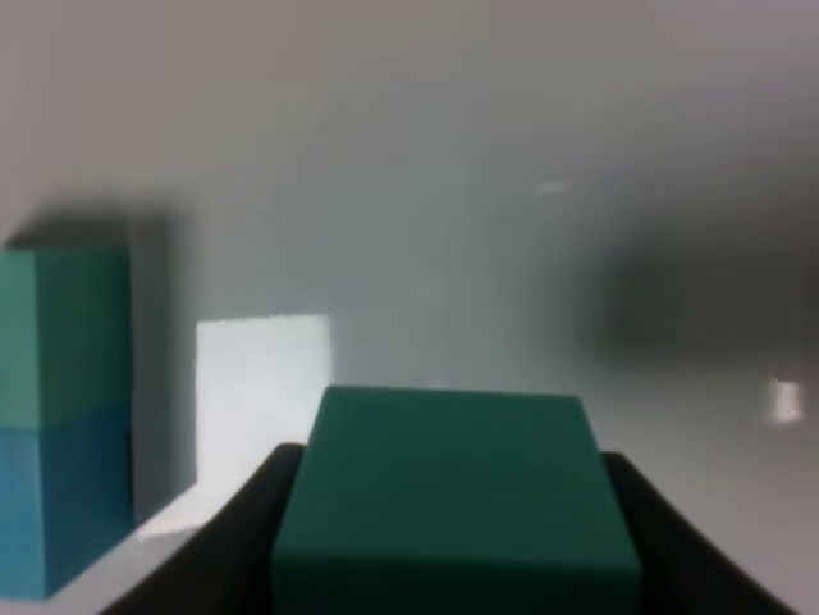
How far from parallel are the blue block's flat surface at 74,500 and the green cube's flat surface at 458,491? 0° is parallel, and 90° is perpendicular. 85 deg
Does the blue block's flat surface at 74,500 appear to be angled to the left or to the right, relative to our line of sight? right
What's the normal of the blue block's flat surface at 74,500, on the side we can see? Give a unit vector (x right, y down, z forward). [0.99, 0.00, -0.14]
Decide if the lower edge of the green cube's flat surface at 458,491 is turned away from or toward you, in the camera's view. toward
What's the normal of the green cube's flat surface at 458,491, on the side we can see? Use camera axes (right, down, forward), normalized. [0.04, -0.94, -0.35]
